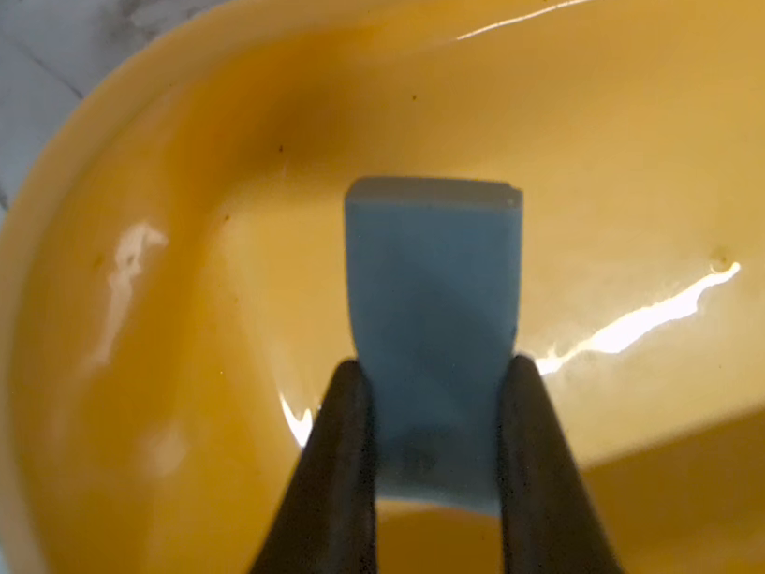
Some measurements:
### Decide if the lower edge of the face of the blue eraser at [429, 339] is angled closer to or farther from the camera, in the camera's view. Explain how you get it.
Normal (right, down, forward): x=-0.19, y=0.48, z=-0.86
Result: farther

